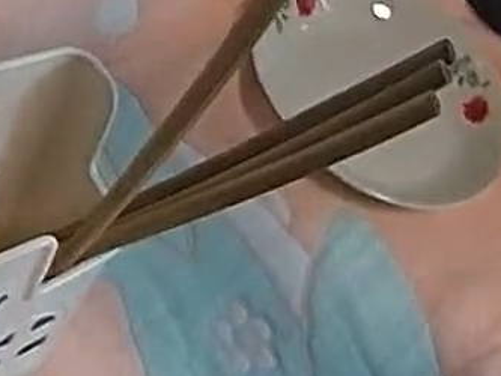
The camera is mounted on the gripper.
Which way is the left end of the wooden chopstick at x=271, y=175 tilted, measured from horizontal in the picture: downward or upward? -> downward
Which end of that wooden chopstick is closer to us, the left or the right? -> the right end
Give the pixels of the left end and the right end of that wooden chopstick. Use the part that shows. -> x=95, y=243 and x=441, y=100
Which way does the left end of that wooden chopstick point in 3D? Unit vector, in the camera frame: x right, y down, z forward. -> x=-0.84, y=0.30, z=0.45
